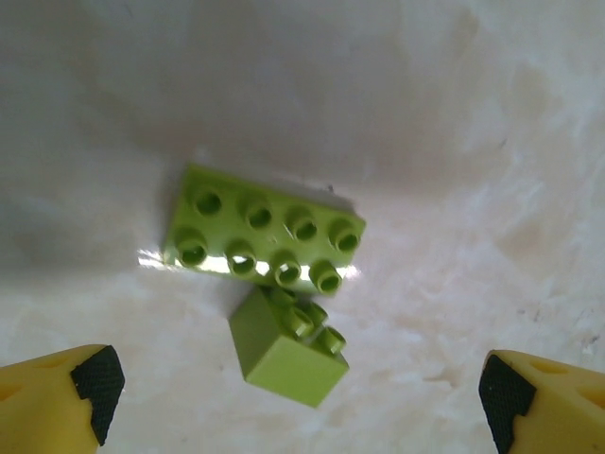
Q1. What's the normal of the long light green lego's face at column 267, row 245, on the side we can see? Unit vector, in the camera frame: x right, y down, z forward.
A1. (0.32, 0.34, -0.89)

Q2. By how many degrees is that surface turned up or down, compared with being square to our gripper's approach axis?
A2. 5° up.

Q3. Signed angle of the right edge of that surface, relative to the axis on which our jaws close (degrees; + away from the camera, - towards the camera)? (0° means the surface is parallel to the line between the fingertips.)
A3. 18

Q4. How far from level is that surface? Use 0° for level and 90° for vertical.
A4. 1°.

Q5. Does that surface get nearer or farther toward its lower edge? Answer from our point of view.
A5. Farther.

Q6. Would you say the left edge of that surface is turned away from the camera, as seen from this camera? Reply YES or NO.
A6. NO

